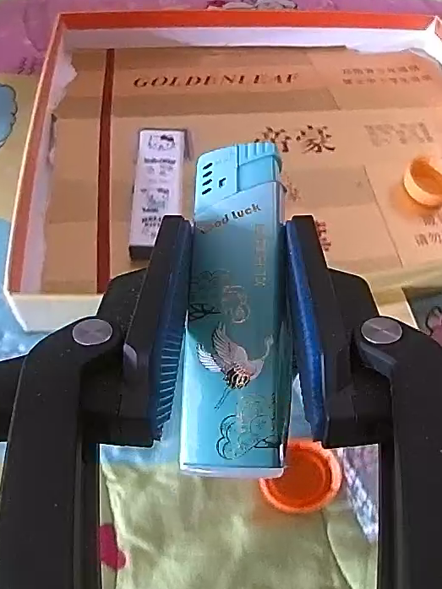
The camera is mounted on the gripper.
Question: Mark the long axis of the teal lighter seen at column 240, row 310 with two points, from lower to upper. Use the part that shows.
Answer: column 236, row 477 and column 243, row 141

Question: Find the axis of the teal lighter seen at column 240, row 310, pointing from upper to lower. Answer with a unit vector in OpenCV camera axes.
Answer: (-0.04, 0.97, -0.26)

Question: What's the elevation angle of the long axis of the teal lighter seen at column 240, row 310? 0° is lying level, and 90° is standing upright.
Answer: 16 degrees

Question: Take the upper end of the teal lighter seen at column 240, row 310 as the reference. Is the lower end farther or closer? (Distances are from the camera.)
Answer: Closer

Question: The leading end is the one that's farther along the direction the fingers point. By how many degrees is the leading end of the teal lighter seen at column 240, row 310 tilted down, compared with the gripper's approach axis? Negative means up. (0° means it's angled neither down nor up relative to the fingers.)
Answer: -38

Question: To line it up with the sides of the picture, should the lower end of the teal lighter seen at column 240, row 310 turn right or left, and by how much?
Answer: Turn it right by 1 degree

